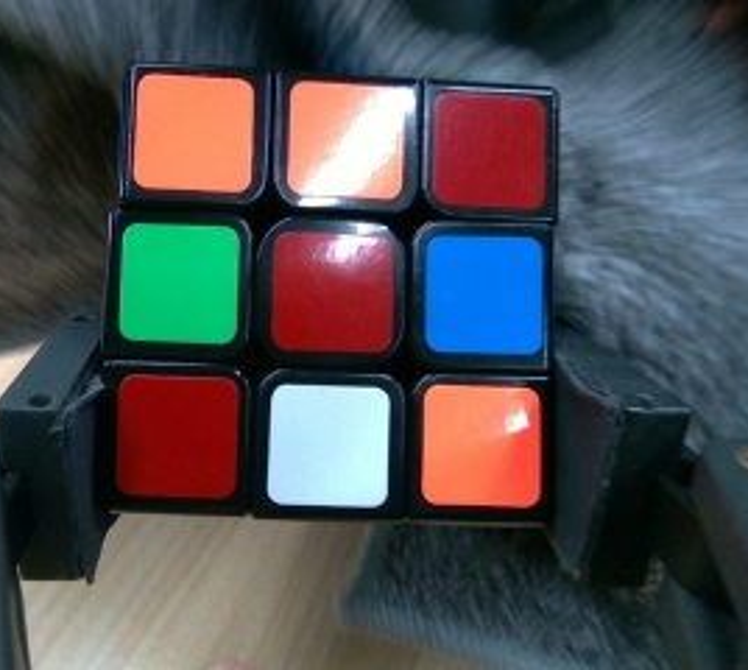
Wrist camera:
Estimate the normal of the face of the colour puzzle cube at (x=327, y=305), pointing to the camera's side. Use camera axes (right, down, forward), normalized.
[0.21, -0.02, -0.98]
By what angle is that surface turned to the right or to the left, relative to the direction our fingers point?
0 degrees
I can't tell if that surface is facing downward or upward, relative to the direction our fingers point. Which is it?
Up
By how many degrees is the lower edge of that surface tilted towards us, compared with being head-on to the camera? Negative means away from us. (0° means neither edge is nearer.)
4
